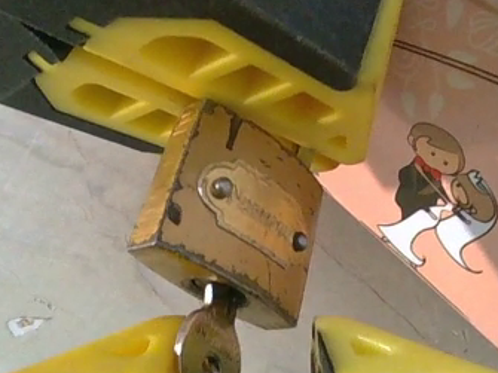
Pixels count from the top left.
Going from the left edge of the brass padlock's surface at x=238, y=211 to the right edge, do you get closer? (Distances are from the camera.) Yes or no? No.
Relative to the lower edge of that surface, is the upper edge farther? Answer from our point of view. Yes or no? Yes.
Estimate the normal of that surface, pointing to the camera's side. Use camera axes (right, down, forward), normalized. (0.63, -0.20, -0.75)
